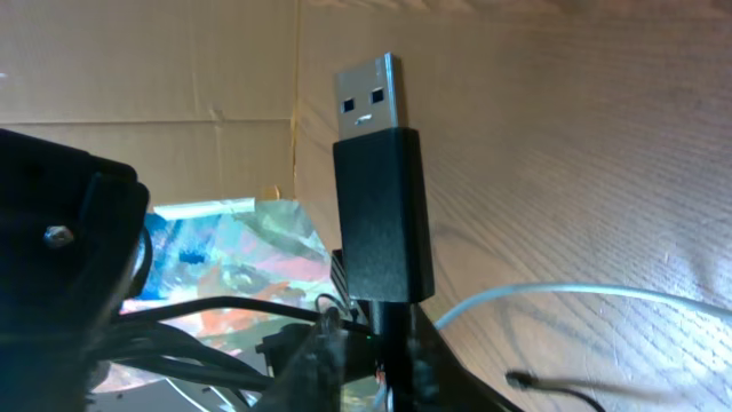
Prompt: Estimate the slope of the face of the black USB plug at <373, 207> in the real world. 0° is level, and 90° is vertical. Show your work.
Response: Normal (right, down, forward): x=-0.59, y=0.11, z=-0.80
Up: x=-0.91, y=0.09, z=-0.40
Result: 30°

